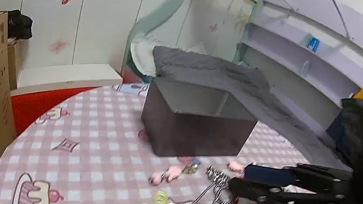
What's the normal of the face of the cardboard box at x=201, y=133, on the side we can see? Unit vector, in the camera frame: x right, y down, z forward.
[0.35, 0.50, -0.79]
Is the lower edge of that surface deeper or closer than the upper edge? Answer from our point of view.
Deeper
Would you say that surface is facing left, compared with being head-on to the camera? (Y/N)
N
